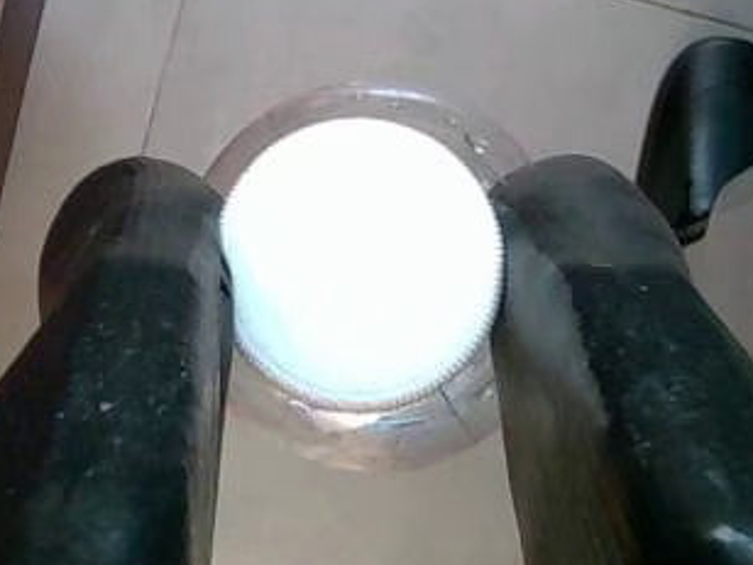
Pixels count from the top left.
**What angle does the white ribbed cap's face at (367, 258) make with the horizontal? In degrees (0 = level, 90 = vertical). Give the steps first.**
Normal (right, down, forward): x=0.19, y=0.03, z=-0.98
Up: x=-0.01, y=0.24, z=-0.97
Result: 17°.

